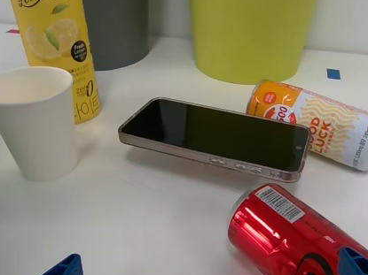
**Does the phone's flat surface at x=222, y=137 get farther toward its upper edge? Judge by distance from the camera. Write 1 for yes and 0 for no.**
1

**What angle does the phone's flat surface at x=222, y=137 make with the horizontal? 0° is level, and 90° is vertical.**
0 deg

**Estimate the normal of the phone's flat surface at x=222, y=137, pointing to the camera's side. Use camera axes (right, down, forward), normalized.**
(-0.02, -0.84, -0.54)

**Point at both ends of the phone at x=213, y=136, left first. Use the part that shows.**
x=122, y=114 and x=305, y=158

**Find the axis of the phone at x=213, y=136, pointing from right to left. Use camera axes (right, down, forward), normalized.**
(-0.90, -0.22, 0.37)

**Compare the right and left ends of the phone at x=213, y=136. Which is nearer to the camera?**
the right end

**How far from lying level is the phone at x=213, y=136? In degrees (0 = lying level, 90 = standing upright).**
0 deg

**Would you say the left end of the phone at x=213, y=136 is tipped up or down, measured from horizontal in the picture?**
up

